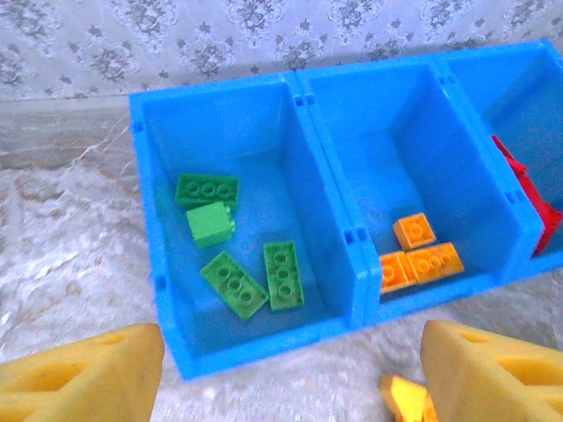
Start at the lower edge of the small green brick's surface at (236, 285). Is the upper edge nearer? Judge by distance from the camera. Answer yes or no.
No

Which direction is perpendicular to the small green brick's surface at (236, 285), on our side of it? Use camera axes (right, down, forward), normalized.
(0.05, -0.37, -0.93)

